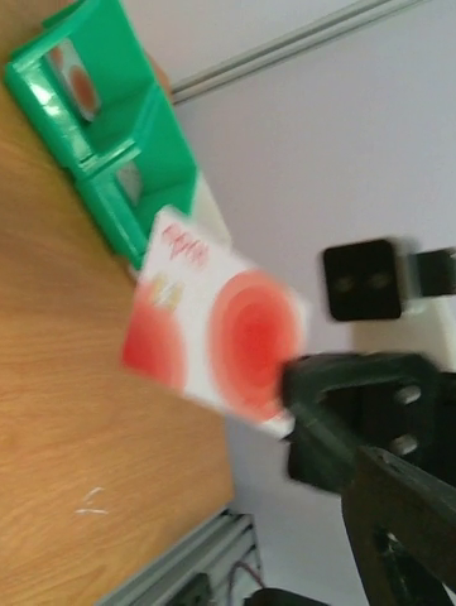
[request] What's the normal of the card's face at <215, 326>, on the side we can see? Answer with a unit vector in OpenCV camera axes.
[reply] [0.74, -0.05, -0.67]
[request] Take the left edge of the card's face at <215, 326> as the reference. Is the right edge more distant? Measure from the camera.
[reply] yes
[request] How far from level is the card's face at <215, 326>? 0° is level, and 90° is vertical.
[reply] 26°
